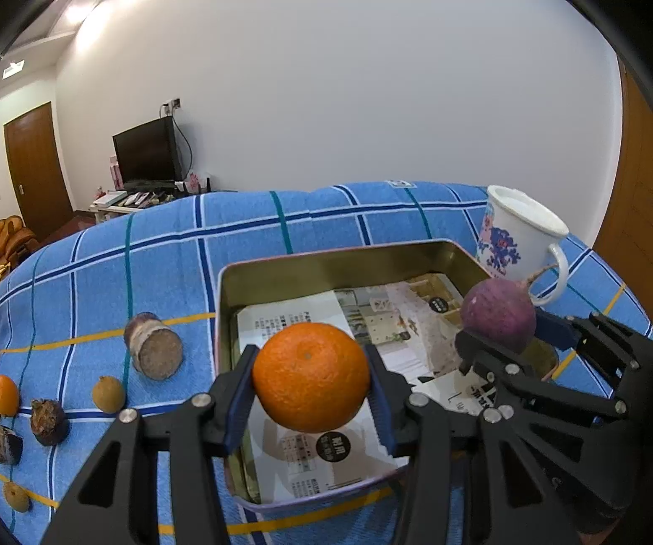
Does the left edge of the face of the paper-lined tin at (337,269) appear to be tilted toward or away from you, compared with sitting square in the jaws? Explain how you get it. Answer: Normal (right, down, forward): (0.30, 0.63, -0.72)
Line between the fingertips: (1.00, 0.01, 0.08)
Result: Toward
